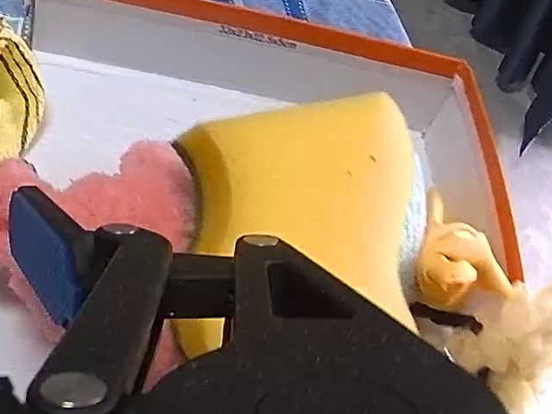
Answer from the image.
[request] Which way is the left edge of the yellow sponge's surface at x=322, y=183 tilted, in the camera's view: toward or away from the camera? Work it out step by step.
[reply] Normal (right, down, forward): x=0.40, y=-0.07, z=-0.92
Result: Toward the camera
